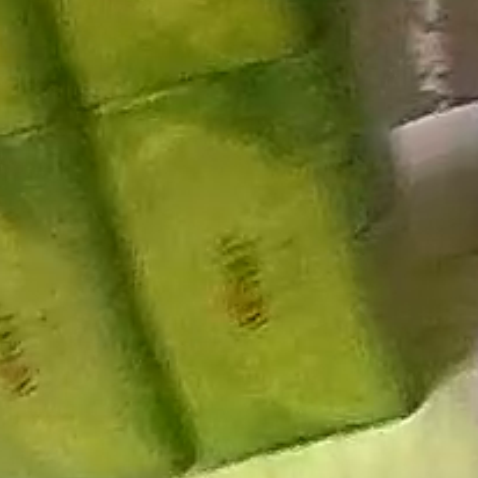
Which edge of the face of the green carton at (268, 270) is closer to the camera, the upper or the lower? upper
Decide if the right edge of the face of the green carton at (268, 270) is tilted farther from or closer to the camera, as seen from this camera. closer
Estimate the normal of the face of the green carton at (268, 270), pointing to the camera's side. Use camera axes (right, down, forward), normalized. (-0.14, 0.52, -0.85)
